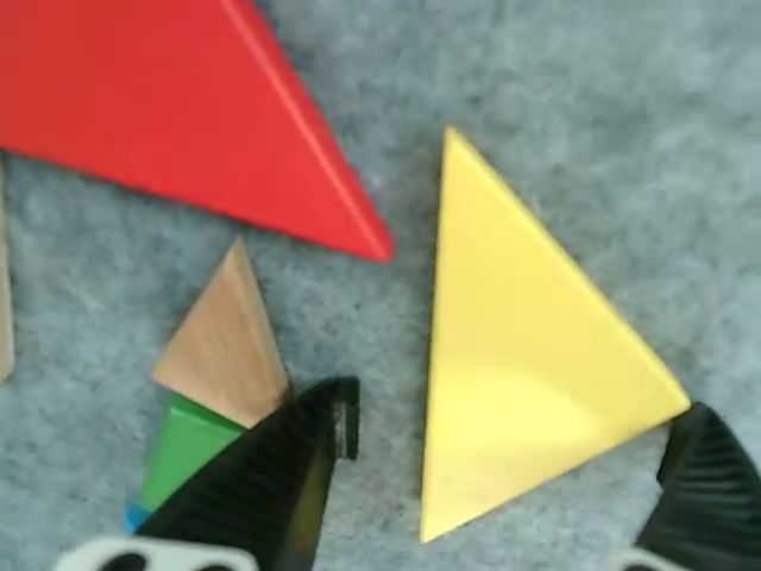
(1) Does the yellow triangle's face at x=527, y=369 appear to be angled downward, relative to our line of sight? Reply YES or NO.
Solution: YES
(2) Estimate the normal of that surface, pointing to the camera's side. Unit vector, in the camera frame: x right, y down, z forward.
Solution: [-0.11, 0.46, -0.88]
